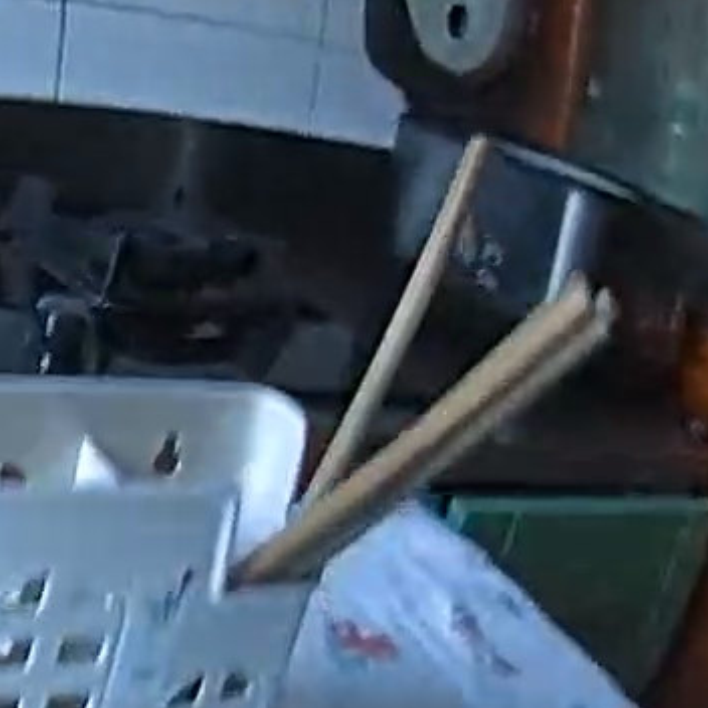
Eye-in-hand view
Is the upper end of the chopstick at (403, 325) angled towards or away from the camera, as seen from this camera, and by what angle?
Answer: 0 degrees
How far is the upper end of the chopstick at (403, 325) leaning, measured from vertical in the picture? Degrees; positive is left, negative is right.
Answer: -25
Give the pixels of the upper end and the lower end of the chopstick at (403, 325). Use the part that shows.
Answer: (483, 135) and (311, 511)
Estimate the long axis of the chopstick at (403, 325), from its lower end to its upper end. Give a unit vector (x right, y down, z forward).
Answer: x=0.47, y=-0.88, z=-0.04
